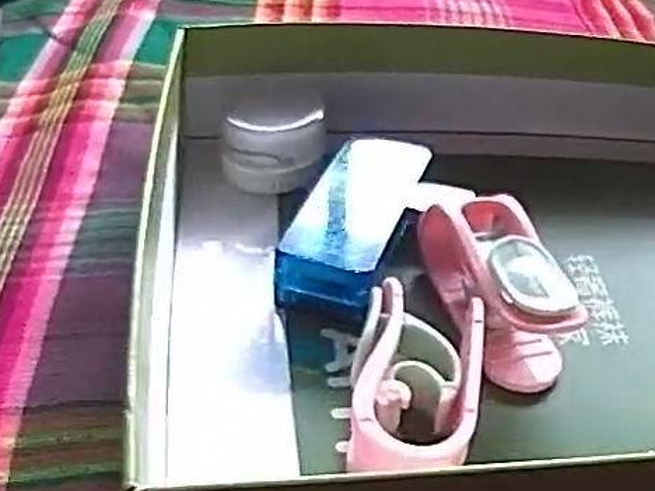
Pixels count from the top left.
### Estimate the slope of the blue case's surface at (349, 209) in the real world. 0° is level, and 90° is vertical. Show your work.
Normal (right, down, forward): x=0.03, y=-0.77, z=-0.64
Up: x=0.04, y=-0.77, z=-0.64
Result: 1°

